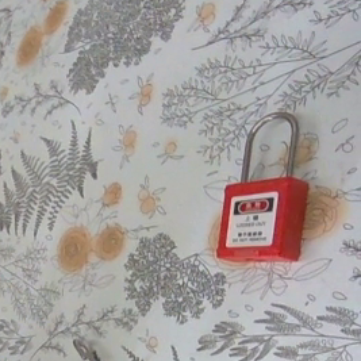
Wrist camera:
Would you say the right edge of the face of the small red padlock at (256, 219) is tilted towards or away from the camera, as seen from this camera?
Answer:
towards the camera
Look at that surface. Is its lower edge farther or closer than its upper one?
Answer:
closer
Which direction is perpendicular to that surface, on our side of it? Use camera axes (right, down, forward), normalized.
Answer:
x=-0.60, y=-0.24, z=-0.77
